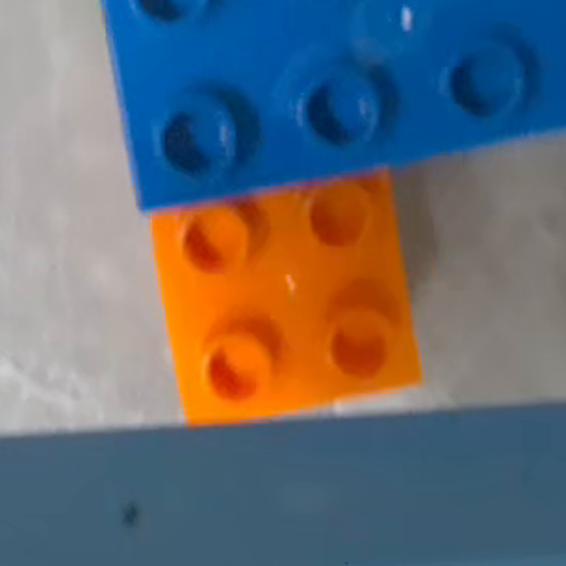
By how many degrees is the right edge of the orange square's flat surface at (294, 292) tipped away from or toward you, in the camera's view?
Away from me by 7 deg
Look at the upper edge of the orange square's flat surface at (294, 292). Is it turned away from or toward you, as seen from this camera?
Toward me
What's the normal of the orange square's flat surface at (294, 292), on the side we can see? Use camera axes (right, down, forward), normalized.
(0.11, 0.27, -0.96)
